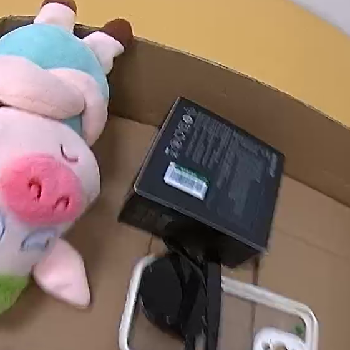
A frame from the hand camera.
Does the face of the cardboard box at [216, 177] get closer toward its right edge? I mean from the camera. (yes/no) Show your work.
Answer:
Normal (right, down, forward): (0.38, -0.51, -0.78)
Result: No.
